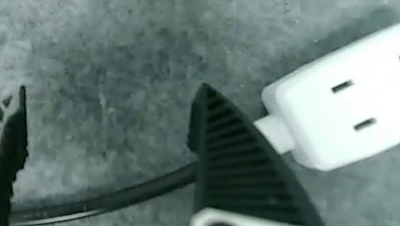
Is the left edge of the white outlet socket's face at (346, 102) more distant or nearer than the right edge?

nearer

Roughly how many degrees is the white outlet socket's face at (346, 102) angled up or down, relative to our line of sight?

up by 4 deg

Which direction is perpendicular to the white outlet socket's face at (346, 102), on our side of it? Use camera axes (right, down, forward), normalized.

x=0.09, y=-0.02, z=-1.00

